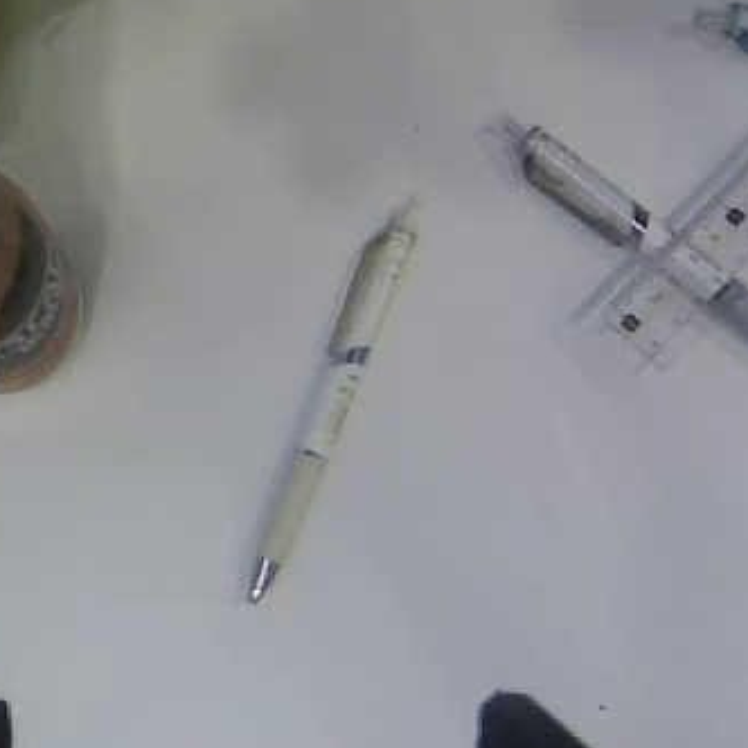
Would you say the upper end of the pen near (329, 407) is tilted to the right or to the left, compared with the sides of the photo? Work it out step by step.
Ends: upper (406, 199); lower (257, 606)
Result: To the right
